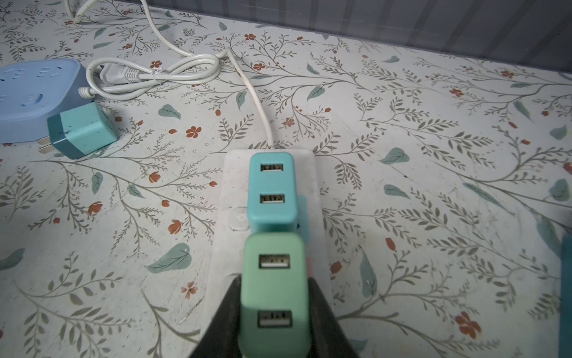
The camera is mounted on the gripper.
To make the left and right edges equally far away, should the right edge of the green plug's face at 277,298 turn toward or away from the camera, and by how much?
turn it 2° away from the camera
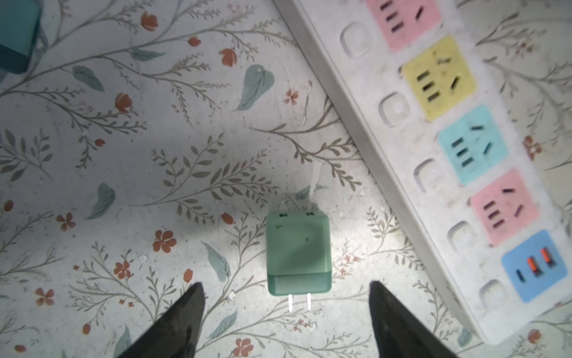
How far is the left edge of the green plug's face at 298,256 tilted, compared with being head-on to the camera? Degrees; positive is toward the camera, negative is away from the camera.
3
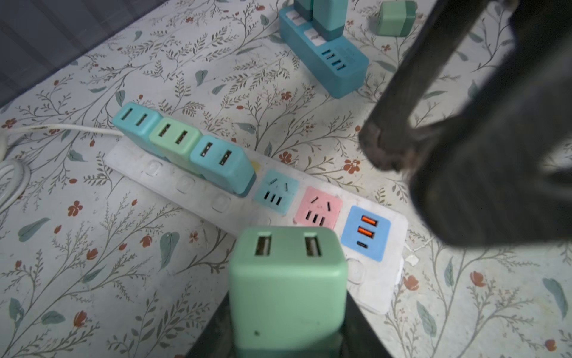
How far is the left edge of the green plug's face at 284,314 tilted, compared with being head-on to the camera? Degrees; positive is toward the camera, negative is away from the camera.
-1
